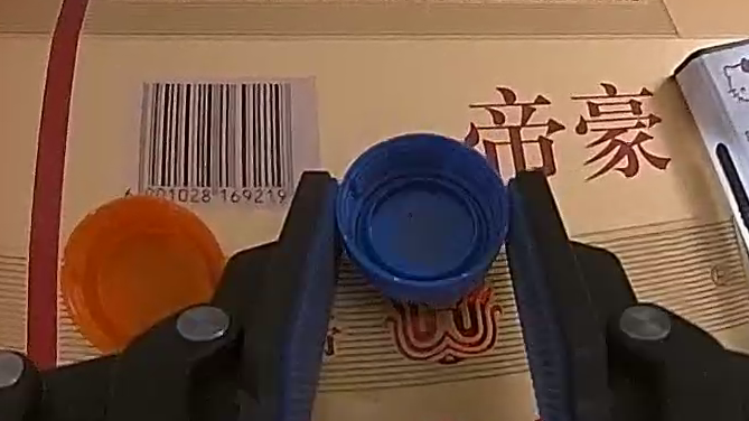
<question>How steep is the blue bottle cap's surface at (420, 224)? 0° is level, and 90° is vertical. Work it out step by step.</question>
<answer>Normal (right, down, forward): [0.02, 0.02, -1.00]
Up: [0.09, -0.37, -0.92]
Result: 23°</answer>
